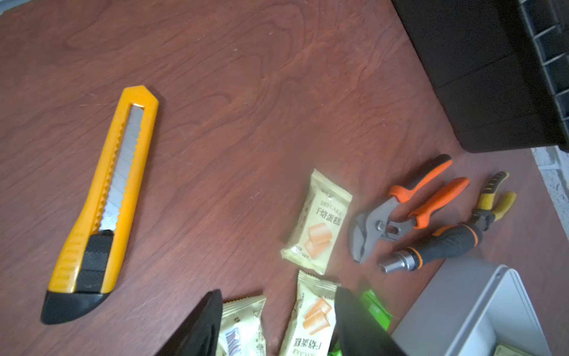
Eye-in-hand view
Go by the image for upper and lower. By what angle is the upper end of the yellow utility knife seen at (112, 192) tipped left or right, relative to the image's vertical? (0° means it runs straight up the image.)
right by 18°
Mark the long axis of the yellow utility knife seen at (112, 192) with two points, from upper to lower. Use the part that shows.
(146, 87) and (70, 322)
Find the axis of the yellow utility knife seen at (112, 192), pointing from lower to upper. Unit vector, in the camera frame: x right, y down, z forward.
x=0.20, y=-0.96, z=0.18
